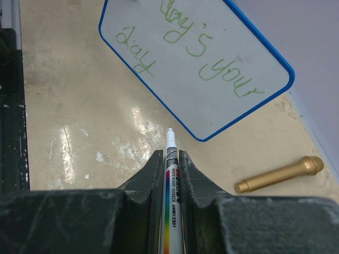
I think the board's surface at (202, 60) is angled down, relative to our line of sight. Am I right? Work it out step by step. Normal (right, down, forward): [-0.57, 0.51, -0.64]
Result: yes
